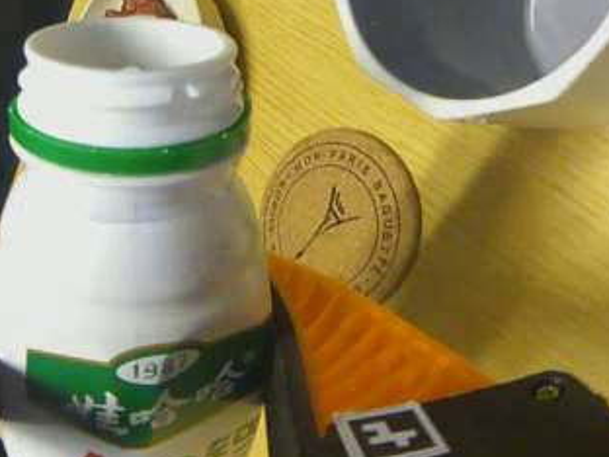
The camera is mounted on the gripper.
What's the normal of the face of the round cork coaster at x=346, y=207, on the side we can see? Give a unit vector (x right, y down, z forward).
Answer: [-0.72, -0.07, -0.69]
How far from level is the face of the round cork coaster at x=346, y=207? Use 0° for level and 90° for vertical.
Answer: 3°
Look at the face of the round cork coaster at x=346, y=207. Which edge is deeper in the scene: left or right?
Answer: The left edge
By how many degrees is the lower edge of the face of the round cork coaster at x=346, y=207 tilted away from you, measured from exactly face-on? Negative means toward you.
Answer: -6
